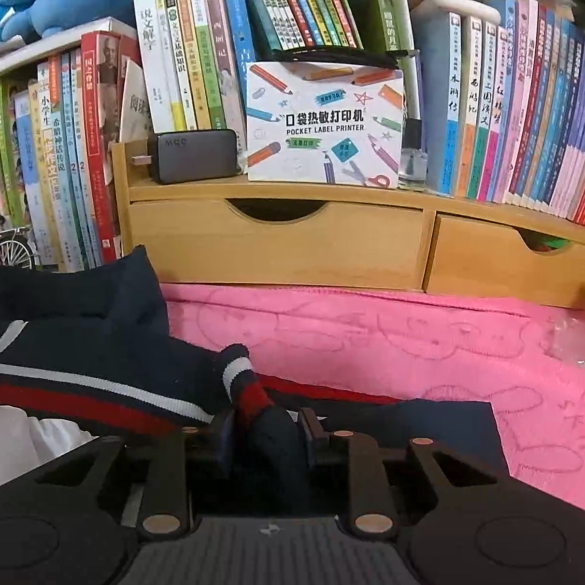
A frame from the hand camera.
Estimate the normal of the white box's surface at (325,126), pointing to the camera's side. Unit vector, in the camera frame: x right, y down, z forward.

[-0.05, 0.41, -0.91]

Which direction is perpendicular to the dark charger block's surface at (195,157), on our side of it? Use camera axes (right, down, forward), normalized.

[0.37, 0.14, -0.92]

